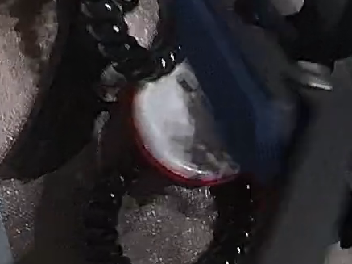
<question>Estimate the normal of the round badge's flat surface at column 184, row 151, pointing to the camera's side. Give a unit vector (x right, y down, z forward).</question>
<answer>x=0.42, y=-0.47, z=-0.77</answer>
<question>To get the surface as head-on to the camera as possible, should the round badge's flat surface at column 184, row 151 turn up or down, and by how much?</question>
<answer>turn it 29 degrees down</answer>
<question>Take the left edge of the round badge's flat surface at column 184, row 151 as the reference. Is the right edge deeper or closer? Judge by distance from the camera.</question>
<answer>deeper</answer>
